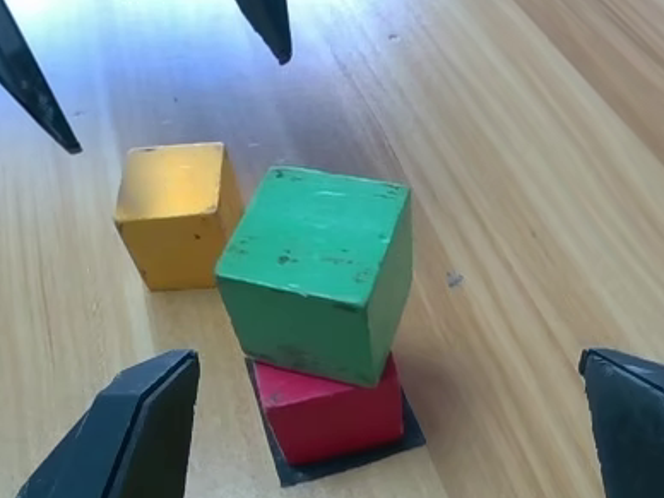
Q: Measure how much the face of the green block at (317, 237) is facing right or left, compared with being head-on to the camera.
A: 8 degrees left
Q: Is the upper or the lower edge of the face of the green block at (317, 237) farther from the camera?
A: upper
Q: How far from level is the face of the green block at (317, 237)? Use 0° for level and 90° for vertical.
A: 1 degree
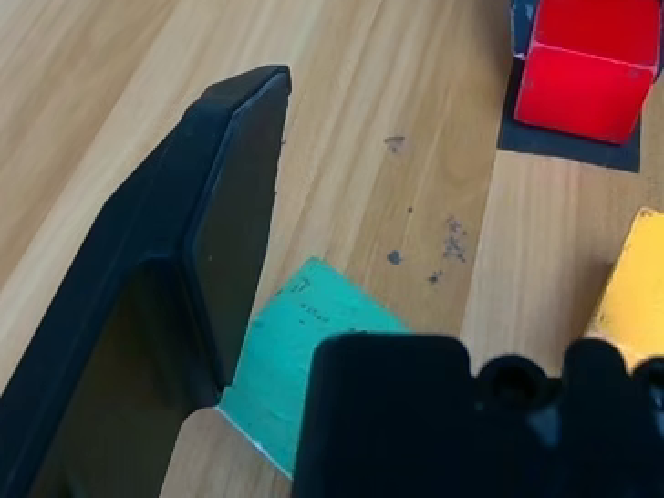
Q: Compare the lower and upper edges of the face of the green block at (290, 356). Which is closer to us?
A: lower
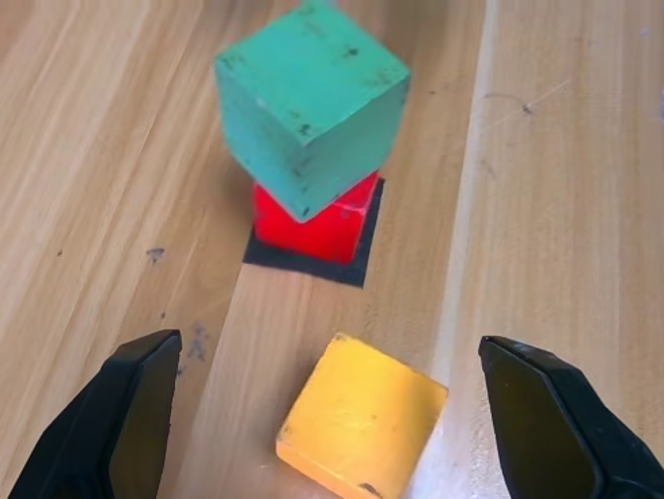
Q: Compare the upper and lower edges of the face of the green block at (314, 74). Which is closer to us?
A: lower
